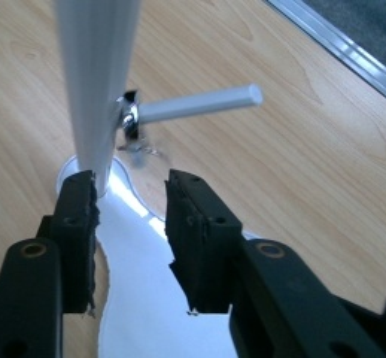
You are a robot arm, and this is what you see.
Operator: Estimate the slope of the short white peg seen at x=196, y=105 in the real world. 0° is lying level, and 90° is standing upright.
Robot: 30 degrees
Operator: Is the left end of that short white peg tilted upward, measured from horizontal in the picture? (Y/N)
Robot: N
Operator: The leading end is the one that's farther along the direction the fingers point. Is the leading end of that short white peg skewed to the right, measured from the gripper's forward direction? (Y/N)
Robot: N
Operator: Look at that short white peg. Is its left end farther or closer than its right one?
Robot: farther
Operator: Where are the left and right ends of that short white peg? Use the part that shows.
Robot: x=137, y=115 and x=262, y=94
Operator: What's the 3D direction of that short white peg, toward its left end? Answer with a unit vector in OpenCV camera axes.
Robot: [-0.97, 0.06, 0.25]
